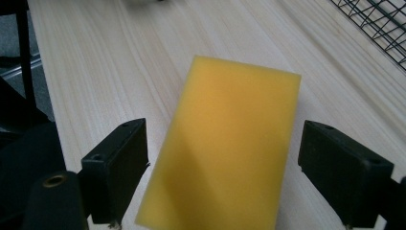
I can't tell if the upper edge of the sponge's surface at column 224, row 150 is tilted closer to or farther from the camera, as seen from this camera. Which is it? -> Farther from the camera
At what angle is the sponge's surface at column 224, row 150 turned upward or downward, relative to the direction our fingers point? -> 37 deg upward
